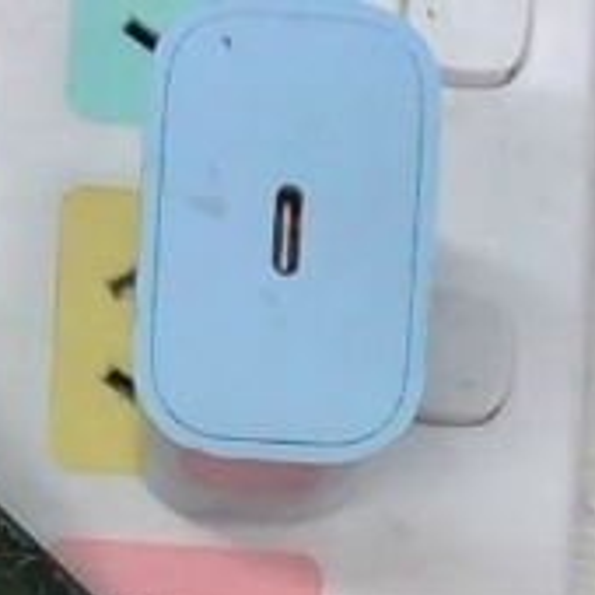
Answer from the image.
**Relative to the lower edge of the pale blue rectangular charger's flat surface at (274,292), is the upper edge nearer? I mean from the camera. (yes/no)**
No.

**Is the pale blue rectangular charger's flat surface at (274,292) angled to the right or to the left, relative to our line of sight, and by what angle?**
0°.

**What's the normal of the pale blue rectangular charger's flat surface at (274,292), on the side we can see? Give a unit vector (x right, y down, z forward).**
(0.02, -0.30, -0.95)

